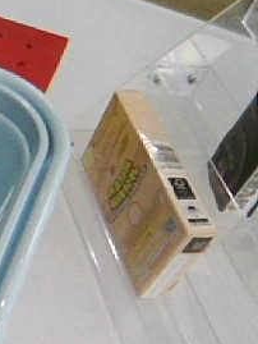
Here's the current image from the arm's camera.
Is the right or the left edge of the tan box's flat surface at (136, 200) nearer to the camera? the right edge
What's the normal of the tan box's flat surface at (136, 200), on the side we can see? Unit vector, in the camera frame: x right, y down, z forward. (-0.86, -0.03, -0.51)
